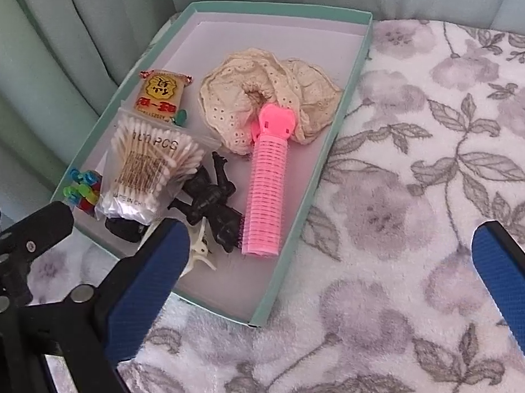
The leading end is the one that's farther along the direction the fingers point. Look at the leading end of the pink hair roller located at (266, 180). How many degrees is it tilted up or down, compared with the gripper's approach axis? 41° up
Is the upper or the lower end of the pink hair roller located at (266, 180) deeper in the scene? upper
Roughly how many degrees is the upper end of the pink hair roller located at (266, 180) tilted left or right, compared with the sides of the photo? 5° right
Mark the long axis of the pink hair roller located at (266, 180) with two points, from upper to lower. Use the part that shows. (274, 103) and (261, 256)
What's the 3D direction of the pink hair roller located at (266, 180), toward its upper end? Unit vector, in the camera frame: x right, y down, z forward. x=0.09, y=-0.93, z=0.35
